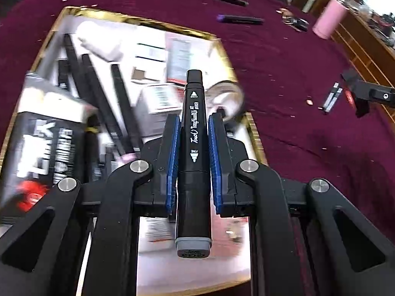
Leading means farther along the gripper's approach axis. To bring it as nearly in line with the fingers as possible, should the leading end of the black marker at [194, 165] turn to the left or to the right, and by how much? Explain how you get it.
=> Ends: upper [195, 69]; lower [194, 258]
Axis, lower to upper (right, down, forward): [-0.01, -0.82, 0.57]
Fingers: [-0.03, -0.59, 0.81]
Result: turn it left by 1 degree
